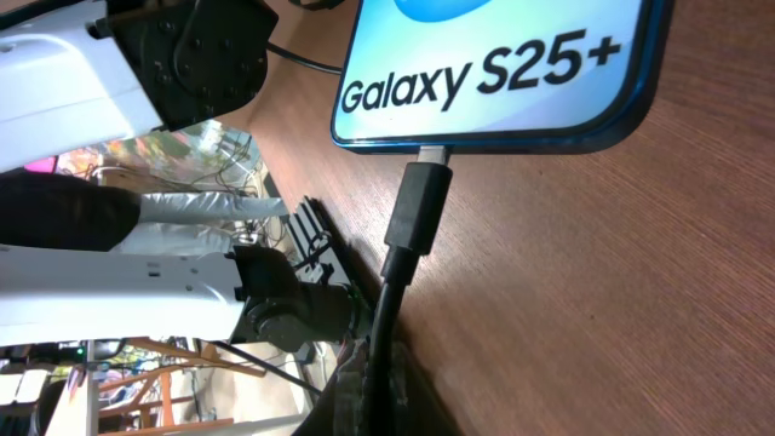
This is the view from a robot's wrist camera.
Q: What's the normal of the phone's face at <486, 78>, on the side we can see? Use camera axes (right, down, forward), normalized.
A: x=-0.67, y=-0.20, z=-0.71
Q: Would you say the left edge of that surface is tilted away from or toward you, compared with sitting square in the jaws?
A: Away from me.
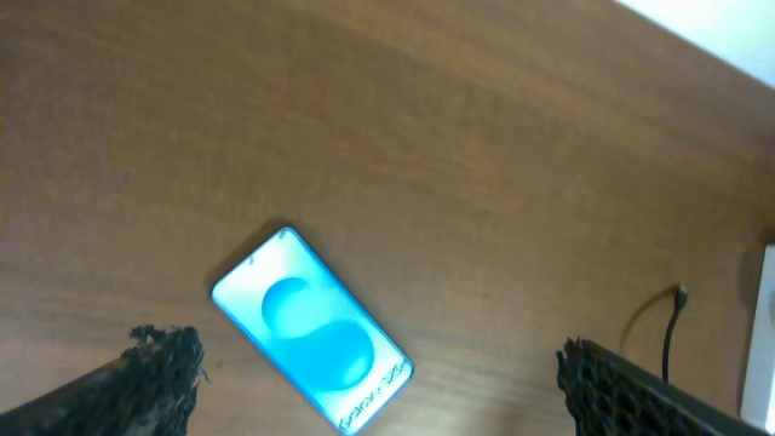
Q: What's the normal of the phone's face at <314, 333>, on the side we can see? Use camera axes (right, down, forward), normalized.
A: x=0.28, y=-0.02, z=-0.96
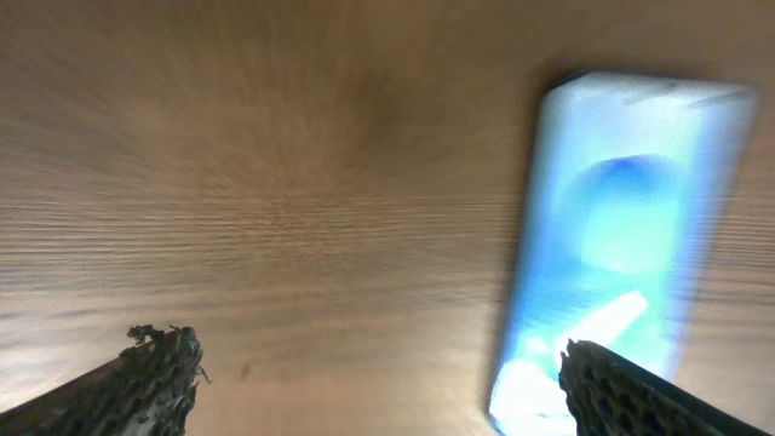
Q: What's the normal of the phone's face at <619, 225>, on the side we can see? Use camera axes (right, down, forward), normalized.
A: x=0.18, y=0.27, z=-0.95
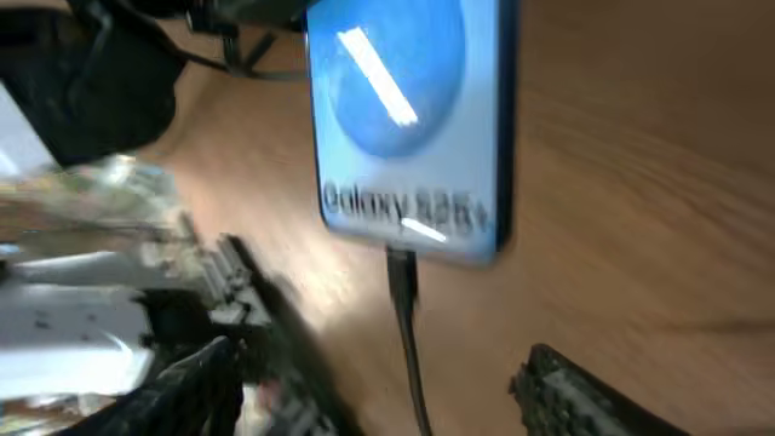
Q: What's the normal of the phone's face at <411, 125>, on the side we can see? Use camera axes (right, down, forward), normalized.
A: x=-0.65, y=0.20, z=-0.73
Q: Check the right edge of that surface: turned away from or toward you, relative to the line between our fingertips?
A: Toward me.
